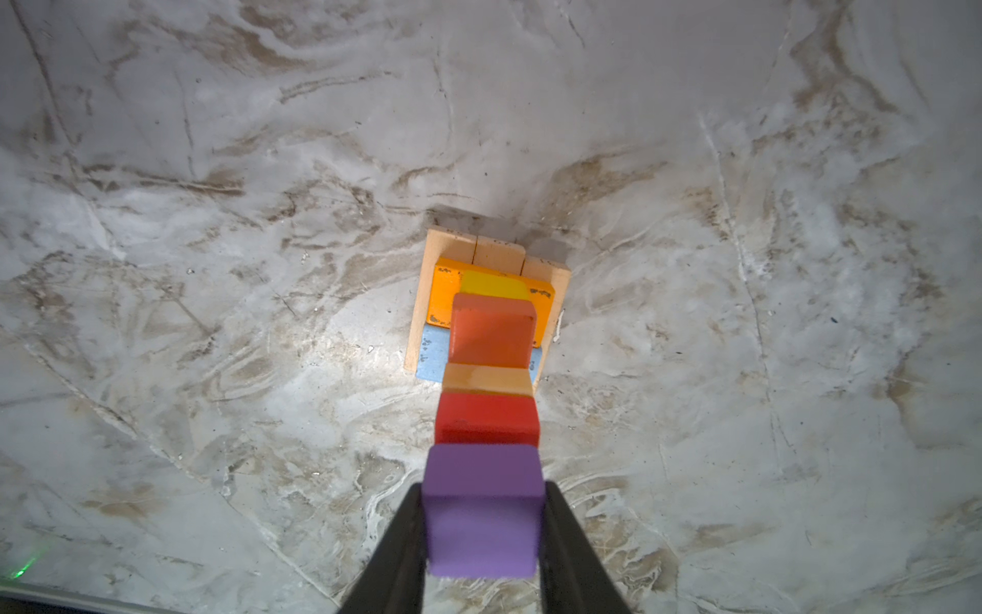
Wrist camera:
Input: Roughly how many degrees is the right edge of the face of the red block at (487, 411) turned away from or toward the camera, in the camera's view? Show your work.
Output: Normal (right, down, forward): [0.08, -0.88, -0.47]
Result: away by 6 deg
